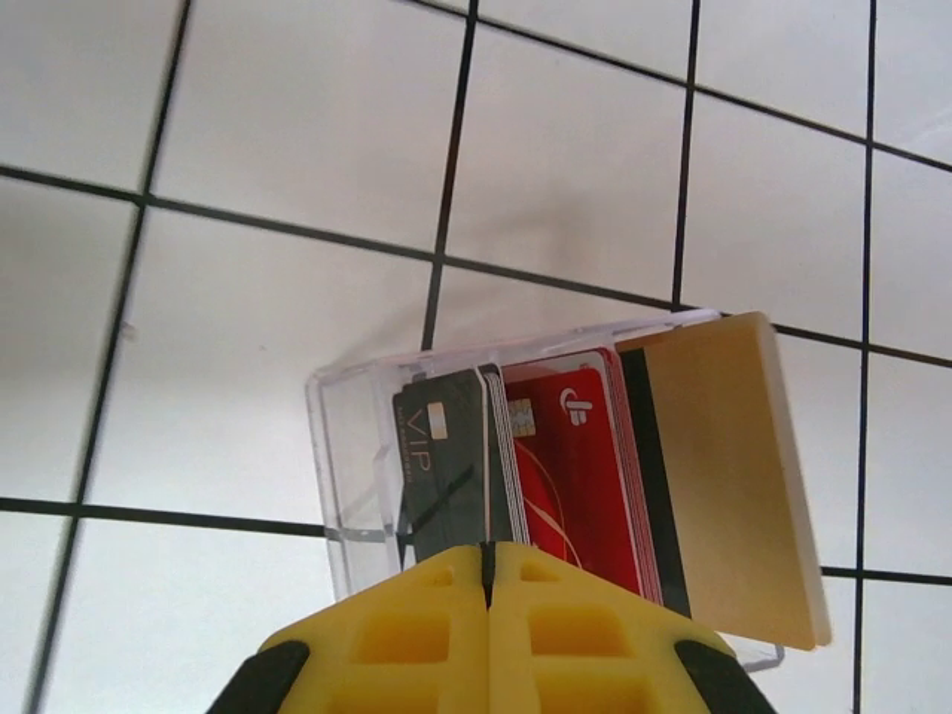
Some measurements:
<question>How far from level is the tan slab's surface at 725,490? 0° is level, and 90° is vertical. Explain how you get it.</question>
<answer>Normal (right, down, forward): x=-0.66, y=0.05, z=-0.75
Up: x=0.27, y=-0.12, z=-0.96
Result: 58°</answer>
